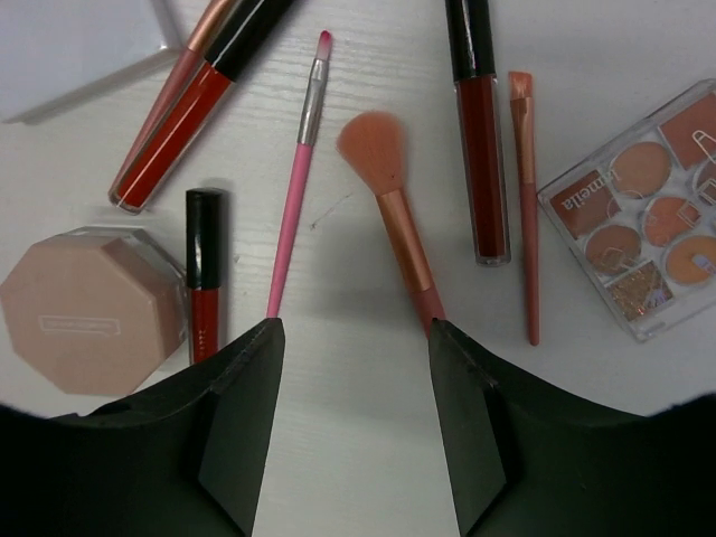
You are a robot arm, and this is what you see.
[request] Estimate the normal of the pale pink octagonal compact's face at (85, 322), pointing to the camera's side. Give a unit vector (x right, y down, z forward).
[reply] [-0.08, 0.33, -0.94]
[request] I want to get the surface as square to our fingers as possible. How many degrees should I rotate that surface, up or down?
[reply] turn it 30° down
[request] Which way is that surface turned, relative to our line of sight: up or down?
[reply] down
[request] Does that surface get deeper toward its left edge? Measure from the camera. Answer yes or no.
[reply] yes
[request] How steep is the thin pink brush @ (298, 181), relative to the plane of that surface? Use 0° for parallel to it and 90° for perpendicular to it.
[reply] 0°
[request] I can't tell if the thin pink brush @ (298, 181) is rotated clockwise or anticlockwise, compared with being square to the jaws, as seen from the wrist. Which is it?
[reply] clockwise
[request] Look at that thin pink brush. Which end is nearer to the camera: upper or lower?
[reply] upper
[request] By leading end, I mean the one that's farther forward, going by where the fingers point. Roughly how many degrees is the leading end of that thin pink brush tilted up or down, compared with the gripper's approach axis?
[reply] 61° up
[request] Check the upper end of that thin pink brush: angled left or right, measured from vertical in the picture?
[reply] right
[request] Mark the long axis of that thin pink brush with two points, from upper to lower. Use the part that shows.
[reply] (327, 31) and (271, 317)
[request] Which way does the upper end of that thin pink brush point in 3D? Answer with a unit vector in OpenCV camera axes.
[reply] [0.23, -0.91, -0.34]
